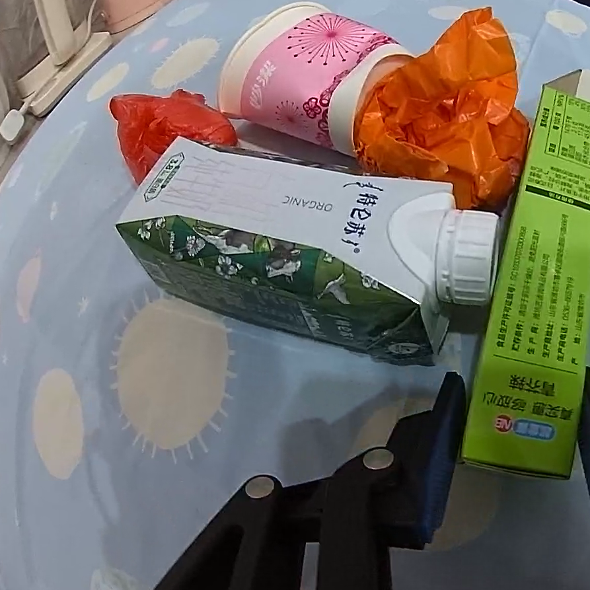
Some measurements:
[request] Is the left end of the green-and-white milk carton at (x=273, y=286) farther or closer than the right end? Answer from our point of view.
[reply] Farther.
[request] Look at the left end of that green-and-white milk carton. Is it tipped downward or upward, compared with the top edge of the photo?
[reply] Up.
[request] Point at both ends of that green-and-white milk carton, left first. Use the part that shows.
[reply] (x=117, y=223) and (x=438, y=338)
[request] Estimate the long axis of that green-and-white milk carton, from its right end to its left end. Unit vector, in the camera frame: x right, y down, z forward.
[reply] [-0.91, -0.29, 0.31]
